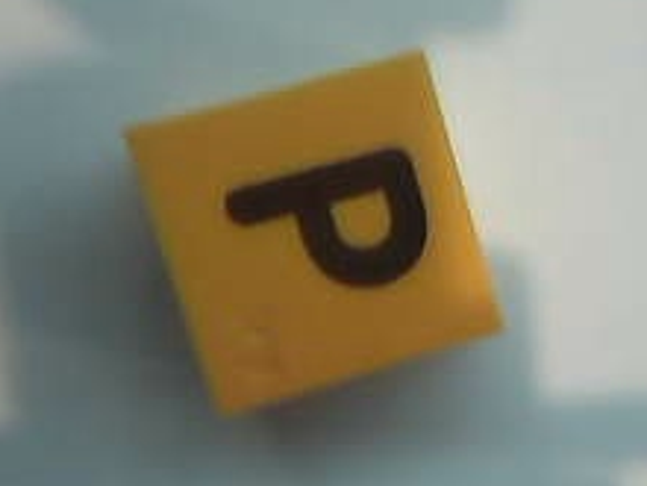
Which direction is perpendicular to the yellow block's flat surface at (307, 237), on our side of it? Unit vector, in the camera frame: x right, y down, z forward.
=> x=0.01, y=0.06, z=-1.00
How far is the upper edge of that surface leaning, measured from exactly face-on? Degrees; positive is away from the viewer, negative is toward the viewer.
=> -3
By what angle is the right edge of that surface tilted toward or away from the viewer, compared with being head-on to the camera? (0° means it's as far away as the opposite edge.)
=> 0°.
